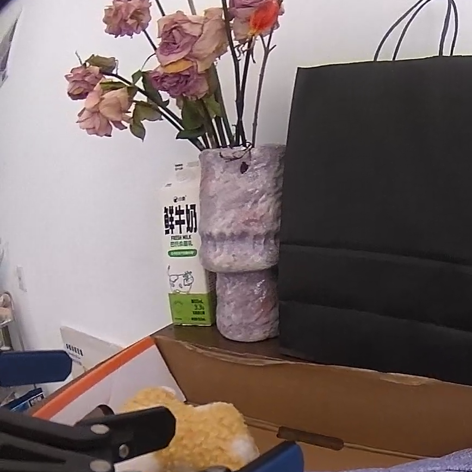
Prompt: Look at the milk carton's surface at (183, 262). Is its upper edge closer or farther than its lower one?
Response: closer

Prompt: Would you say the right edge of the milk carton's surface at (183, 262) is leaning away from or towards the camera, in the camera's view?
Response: towards

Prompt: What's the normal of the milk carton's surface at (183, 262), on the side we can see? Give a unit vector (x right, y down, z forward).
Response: [-0.44, 0.14, -0.89]

